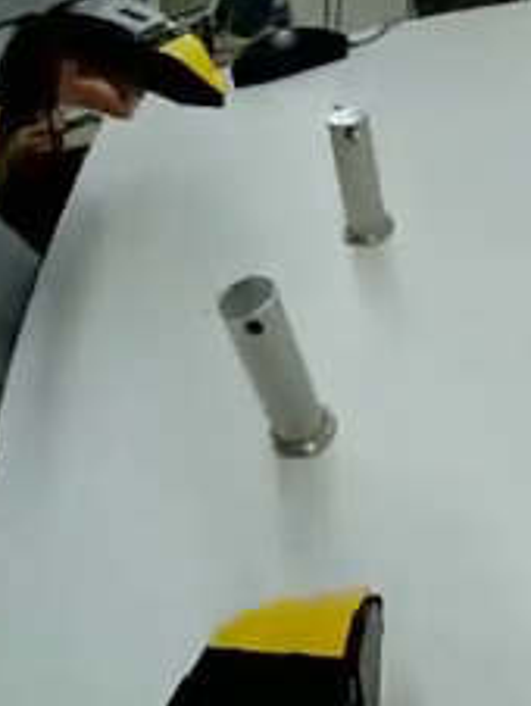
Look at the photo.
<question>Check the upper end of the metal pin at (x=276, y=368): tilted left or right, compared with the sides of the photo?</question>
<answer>Left</answer>
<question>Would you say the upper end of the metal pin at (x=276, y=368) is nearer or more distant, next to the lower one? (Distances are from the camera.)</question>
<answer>Nearer</answer>
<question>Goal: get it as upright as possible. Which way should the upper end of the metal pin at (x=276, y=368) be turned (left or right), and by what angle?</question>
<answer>0°</answer>
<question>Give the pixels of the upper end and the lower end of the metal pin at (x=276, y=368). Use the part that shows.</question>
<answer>(x=241, y=280) and (x=314, y=455)</answer>
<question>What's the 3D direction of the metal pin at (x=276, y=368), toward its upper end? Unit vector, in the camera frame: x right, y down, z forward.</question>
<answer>x=-0.30, y=-0.71, z=-0.63</answer>
